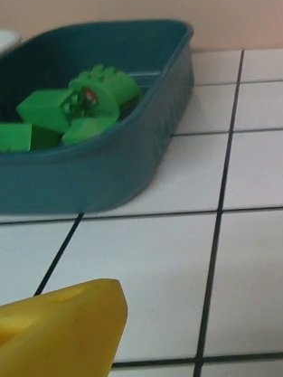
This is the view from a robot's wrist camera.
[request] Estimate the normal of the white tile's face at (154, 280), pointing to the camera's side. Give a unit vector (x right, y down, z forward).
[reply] x=-0.28, y=-0.73, z=-0.62
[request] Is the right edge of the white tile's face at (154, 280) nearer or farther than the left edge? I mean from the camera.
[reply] nearer
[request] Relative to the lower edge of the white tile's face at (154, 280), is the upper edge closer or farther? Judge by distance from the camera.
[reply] farther
